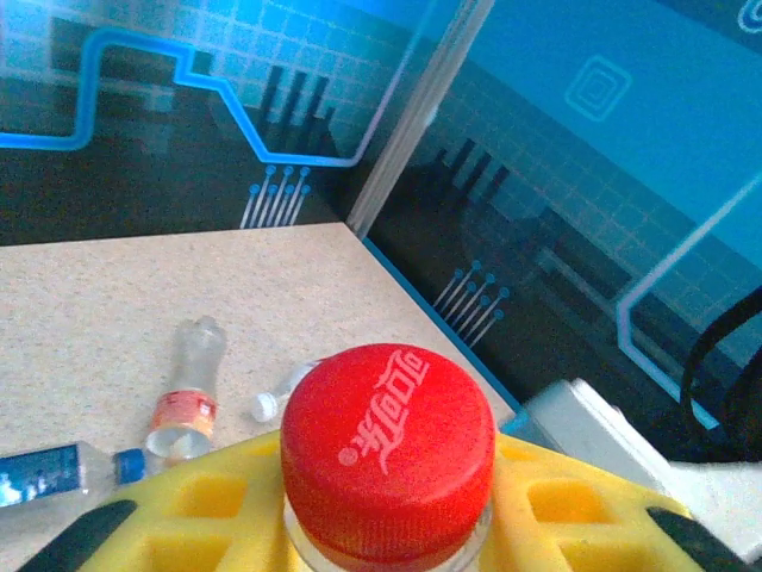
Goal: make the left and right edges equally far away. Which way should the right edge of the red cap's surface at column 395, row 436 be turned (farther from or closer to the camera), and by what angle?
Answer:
turn it closer to the camera by 5°
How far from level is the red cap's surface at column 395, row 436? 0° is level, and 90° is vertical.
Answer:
24°
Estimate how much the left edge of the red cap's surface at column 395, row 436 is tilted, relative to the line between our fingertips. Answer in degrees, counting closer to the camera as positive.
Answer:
4
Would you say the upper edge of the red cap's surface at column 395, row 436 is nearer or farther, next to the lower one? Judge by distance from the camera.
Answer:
farther
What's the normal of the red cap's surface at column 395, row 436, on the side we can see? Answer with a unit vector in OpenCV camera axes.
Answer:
x=0.05, y=-0.78, z=-0.62
